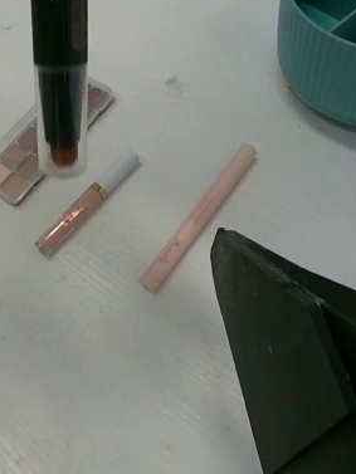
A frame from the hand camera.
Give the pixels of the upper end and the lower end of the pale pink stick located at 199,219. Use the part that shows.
252,147 and 146,289
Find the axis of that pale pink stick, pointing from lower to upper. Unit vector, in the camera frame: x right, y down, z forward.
x=0.57, y=-0.77, z=0.29
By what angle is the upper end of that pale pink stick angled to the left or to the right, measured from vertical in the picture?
to the right by 37 degrees
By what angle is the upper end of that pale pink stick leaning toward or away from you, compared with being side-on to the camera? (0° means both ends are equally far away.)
away from me by 20 degrees
